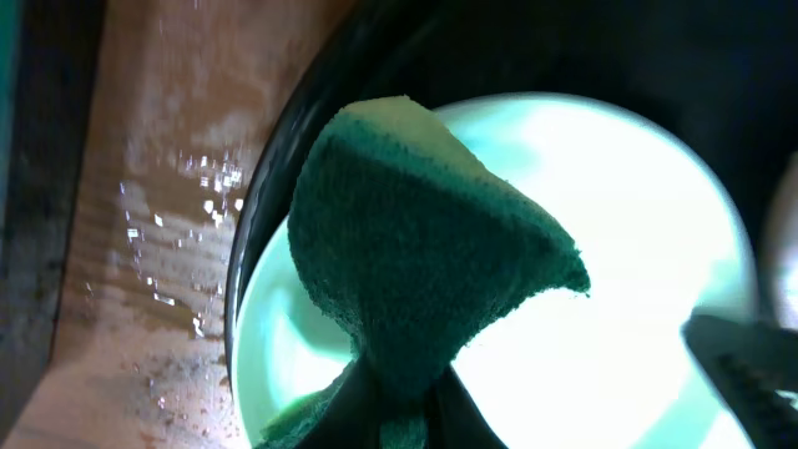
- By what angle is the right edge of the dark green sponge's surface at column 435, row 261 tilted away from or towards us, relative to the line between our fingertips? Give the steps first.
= Normal (right, down, forward): x=-0.11, y=0.04, z=-0.99
Line between the fingertips: x=1.00, y=0.01, z=-0.01
Result: 6° towards us.
